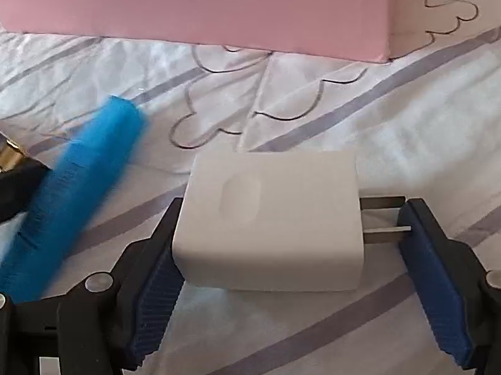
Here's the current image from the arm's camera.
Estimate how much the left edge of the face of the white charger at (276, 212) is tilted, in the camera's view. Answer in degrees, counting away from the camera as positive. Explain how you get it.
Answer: Normal (right, down, forward): [-0.14, -0.63, -0.76]
Result: 7
